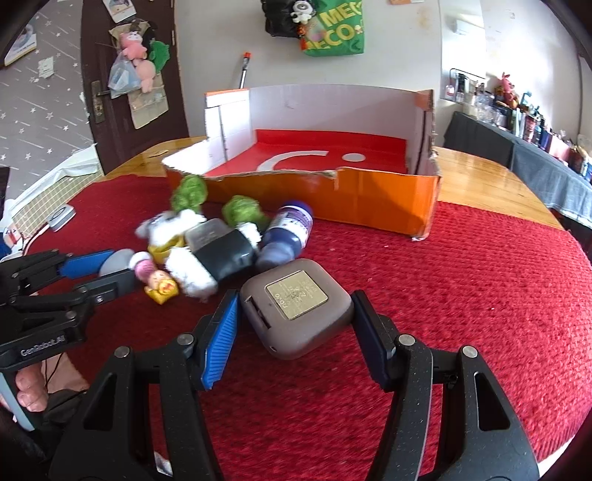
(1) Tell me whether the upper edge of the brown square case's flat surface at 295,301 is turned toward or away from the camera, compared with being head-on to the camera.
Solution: Away from the camera
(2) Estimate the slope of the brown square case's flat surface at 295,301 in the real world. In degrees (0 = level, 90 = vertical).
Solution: 3 deg
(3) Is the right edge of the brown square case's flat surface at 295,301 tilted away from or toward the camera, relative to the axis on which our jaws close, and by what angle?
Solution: Toward the camera by 1 deg
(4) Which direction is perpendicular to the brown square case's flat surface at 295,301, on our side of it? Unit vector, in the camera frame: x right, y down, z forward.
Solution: [-0.01, -0.77, -0.64]
